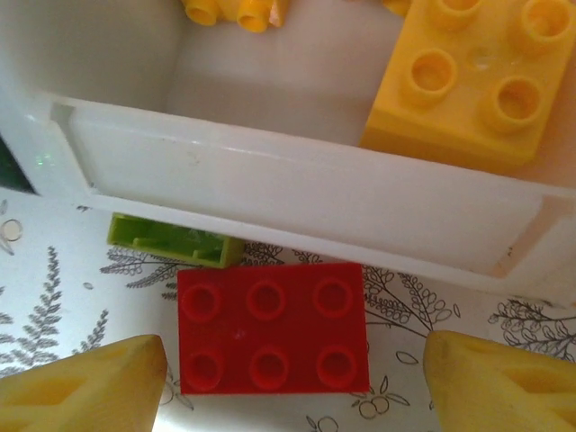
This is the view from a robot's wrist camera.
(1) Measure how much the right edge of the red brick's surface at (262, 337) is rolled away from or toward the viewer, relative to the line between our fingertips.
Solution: 7° toward.
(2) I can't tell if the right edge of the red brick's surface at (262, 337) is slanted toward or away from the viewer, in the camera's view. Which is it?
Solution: Toward.
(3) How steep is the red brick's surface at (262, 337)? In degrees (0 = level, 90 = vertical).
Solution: 2°.
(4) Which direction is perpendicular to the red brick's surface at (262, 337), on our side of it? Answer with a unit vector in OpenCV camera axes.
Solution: x=-0.13, y=-0.08, z=-0.99
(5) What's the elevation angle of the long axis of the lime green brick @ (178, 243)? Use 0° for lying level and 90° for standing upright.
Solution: 1°.
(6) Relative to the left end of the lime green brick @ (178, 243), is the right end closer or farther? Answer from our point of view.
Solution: Closer.
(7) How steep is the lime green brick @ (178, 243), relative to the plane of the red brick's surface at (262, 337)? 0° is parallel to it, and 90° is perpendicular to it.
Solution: 3°.
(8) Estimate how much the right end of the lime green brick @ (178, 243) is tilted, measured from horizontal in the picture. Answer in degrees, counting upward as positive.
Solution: -12
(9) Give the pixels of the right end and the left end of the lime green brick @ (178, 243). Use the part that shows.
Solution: (242, 257) and (109, 228)
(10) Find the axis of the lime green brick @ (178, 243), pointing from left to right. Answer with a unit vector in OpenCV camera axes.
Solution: x=0.98, y=0.20, z=-0.09
